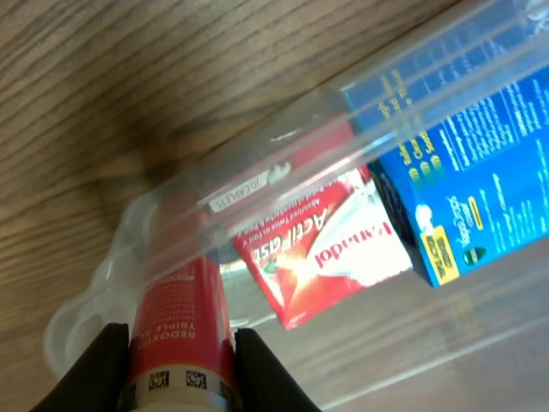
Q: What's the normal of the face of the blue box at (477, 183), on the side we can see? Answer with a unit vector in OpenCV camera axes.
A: x=0.20, y=0.38, z=-0.90
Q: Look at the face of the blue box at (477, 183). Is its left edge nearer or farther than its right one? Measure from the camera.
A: Nearer.
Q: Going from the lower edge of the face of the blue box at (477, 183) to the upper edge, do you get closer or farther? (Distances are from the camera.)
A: Closer.
